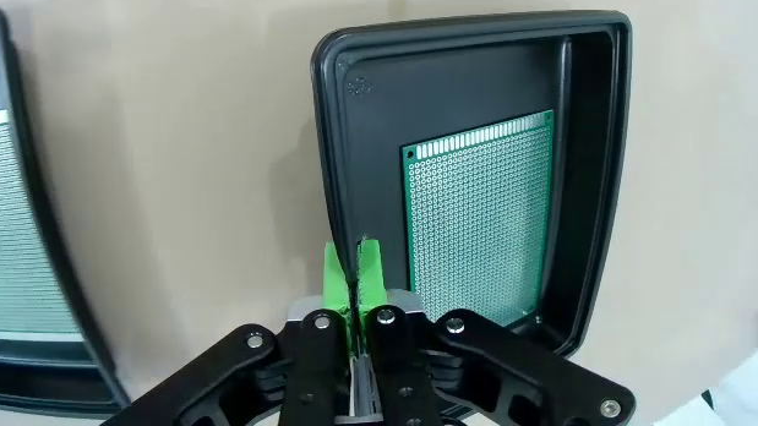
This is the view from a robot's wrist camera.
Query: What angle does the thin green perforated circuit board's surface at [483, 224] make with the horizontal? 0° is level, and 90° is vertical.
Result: 7 degrees.
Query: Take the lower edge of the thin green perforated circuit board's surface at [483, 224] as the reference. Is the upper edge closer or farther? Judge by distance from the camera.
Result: Closer.
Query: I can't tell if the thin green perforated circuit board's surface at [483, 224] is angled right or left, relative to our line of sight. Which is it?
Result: Right.
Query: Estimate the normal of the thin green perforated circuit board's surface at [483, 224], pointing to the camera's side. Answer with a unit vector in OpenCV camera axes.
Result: [0.37, 0.41, -0.83]
